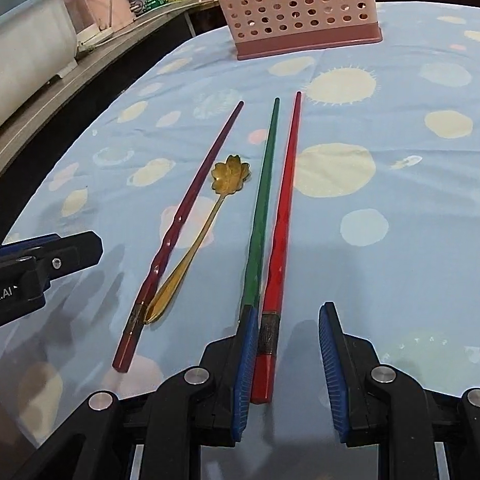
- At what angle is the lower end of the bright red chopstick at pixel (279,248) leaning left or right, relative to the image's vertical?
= 7 degrees left
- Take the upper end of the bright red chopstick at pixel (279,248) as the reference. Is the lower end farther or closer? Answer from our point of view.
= closer
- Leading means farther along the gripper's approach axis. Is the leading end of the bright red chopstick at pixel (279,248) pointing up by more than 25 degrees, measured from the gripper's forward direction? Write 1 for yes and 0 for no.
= 1
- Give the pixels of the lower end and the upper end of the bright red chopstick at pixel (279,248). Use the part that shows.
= (260,404) and (299,92)
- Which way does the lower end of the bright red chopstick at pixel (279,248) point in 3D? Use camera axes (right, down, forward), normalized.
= [-0.17, 0.79, -0.58]
